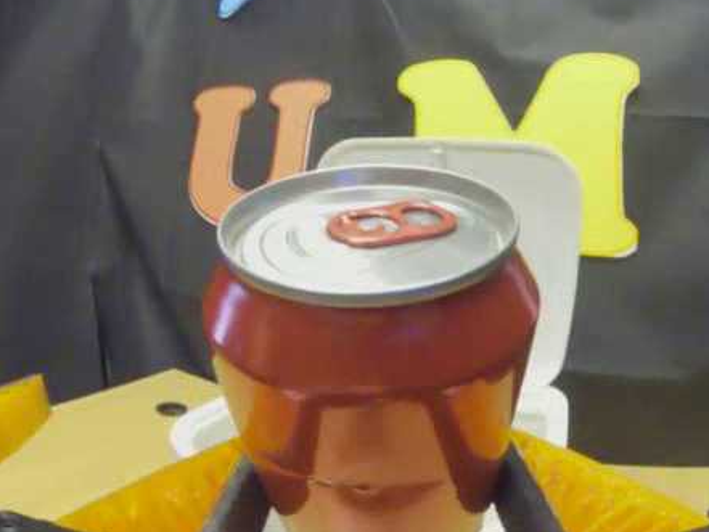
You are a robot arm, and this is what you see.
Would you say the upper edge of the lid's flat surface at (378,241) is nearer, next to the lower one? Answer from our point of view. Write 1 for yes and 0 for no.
0
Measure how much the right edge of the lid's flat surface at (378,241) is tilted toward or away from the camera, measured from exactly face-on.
toward the camera by 3°
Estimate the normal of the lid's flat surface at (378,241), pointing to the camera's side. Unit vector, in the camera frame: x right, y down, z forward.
[-0.05, -0.79, -0.61]
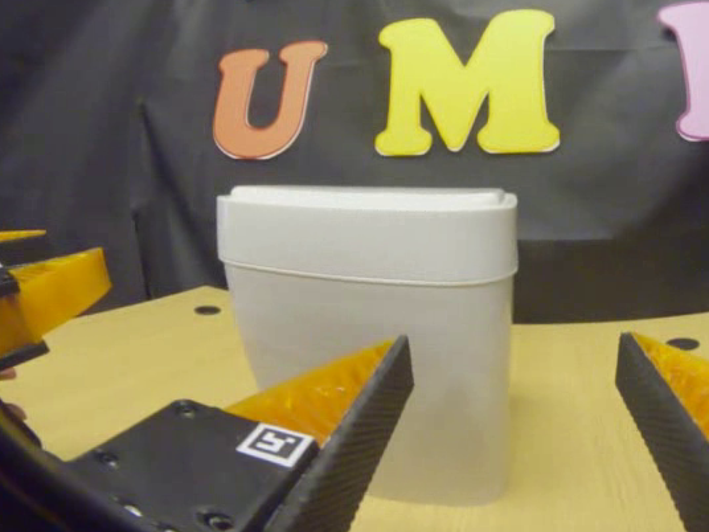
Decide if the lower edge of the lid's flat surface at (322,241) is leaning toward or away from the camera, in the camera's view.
away from the camera
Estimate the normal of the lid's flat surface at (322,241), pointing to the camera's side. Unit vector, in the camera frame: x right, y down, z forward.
[-0.36, 0.27, -0.90]
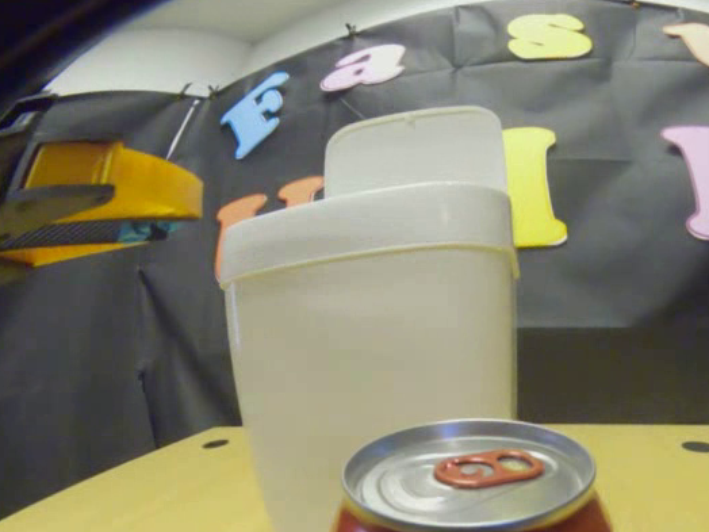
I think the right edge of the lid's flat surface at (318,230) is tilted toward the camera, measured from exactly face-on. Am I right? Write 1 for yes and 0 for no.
1
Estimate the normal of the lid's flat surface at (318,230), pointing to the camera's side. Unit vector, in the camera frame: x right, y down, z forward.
[-0.38, -0.16, -0.91]
